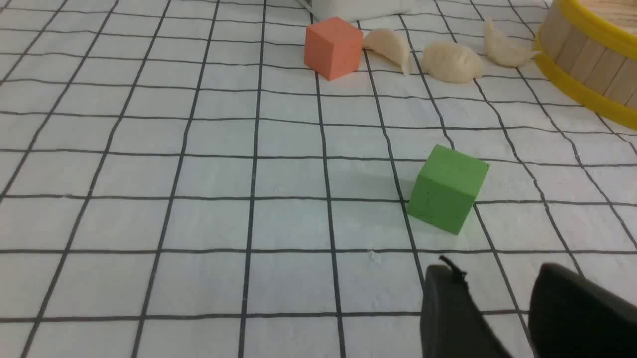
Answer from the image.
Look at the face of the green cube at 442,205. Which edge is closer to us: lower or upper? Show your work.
Normal (right, down, forward): x=-0.49, y=0.58, z=-0.65
Result: upper
